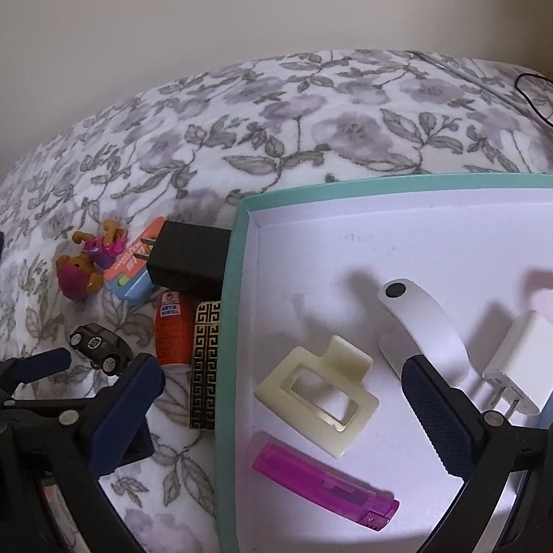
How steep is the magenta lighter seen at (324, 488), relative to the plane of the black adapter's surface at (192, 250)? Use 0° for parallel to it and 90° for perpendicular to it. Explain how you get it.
Ends: right (392, 517); left (260, 451)
Axis, left to right (right, down, forward): (0.83, 0.35, -0.43)
Other normal: (0.08, -0.48, -0.87)
Result: 16 degrees
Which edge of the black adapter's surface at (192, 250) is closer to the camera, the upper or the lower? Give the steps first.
Normal (right, down, forward): (0.08, -0.48, -0.87)
Result: lower
